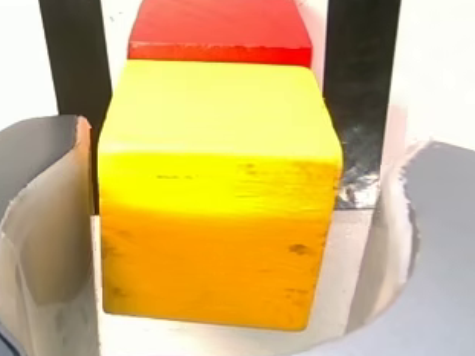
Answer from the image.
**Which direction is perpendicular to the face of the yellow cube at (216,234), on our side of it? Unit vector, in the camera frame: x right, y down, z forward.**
(0.07, 0.41, -0.91)

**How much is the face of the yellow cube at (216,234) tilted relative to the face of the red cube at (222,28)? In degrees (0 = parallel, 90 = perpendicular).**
84°

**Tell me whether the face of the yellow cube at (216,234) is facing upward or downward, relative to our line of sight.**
down

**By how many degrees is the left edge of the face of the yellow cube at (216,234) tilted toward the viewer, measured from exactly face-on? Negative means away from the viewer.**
2

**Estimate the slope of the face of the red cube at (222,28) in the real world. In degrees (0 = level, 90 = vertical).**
89°

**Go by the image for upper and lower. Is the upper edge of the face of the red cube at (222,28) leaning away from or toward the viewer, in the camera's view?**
away

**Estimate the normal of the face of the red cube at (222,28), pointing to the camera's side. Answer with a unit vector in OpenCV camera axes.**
(0.08, -0.86, -0.51)

